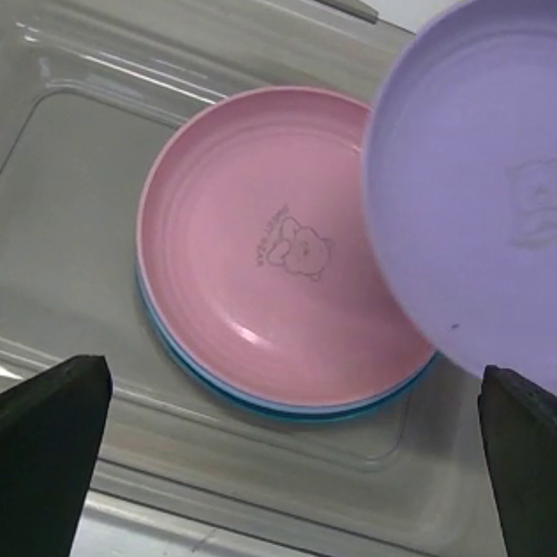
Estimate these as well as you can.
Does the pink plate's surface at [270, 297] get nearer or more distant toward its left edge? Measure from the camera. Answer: nearer
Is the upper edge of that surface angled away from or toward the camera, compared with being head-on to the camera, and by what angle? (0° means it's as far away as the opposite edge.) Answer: away by 15 degrees
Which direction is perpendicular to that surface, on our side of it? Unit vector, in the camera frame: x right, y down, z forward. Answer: [0.18, -0.27, -0.94]
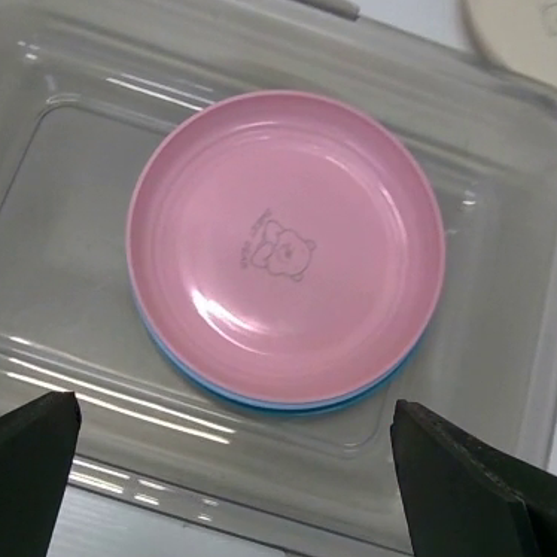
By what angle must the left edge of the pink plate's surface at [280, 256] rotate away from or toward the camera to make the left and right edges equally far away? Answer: turn it away from the camera by 8 degrees
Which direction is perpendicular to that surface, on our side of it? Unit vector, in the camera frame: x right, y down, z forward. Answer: [0.13, -0.24, -0.96]
